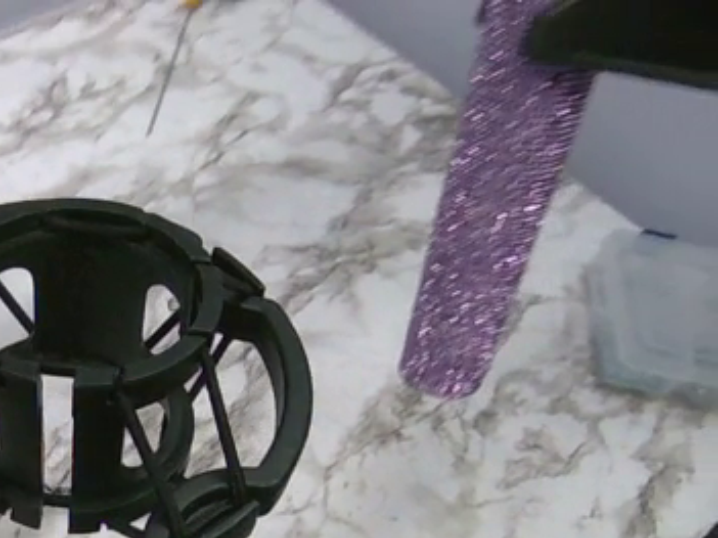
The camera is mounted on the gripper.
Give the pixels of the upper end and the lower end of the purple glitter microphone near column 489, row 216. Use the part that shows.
column 549, row 0 and column 439, row 396
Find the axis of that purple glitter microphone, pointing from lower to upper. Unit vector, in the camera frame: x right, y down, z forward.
(0.12, -0.90, -0.42)
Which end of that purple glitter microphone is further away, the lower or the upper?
Lower
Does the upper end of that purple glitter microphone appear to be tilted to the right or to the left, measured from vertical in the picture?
Right
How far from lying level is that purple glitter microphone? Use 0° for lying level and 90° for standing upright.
67 degrees
